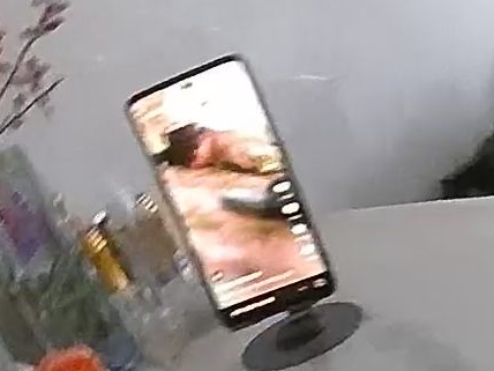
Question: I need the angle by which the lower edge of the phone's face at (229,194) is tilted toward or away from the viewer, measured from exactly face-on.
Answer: away by 3°

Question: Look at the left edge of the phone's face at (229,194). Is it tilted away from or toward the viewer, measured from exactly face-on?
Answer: away

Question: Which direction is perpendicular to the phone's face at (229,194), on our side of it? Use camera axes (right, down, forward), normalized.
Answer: [-0.14, 0.05, -0.99]

